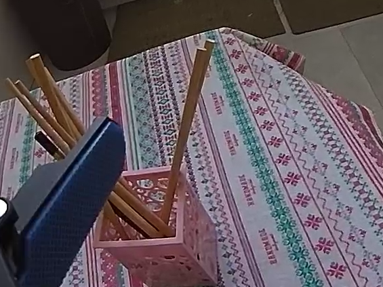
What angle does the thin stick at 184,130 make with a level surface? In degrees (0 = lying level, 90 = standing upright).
52°
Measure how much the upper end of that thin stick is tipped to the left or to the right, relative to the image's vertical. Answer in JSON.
{"direction": "right", "degrees": 13}
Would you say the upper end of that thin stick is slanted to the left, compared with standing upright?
no
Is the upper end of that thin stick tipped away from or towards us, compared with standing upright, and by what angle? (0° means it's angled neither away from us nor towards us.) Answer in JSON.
{"direction": "away", "degrees": 13}
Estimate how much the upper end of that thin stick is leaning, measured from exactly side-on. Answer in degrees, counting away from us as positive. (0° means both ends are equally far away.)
-26
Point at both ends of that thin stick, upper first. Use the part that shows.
207,39 and 164,221
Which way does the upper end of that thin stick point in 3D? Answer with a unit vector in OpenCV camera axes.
[0.22, -0.87, -0.43]
